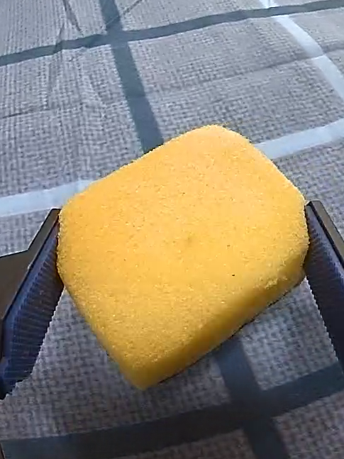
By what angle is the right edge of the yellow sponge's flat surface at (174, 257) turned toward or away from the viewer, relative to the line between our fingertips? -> 0°
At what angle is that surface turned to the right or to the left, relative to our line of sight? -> 0°
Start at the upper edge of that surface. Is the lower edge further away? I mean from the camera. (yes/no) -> no
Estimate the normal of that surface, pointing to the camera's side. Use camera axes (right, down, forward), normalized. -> [-0.01, -0.42, -0.91]
